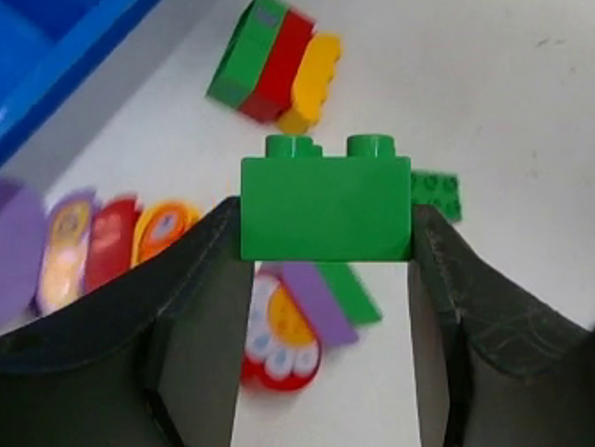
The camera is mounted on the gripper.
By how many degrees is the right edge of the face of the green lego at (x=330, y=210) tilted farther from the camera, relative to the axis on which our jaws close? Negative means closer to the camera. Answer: -2
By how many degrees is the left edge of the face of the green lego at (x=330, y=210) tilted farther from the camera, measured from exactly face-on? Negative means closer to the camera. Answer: 5
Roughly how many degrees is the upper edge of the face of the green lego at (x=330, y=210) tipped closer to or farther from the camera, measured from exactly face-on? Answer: 2° farther from the camera
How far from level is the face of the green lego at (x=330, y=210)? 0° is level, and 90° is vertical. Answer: 35°
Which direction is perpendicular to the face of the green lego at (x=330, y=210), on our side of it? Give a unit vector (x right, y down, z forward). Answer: (-0.13, -0.02, -0.99)
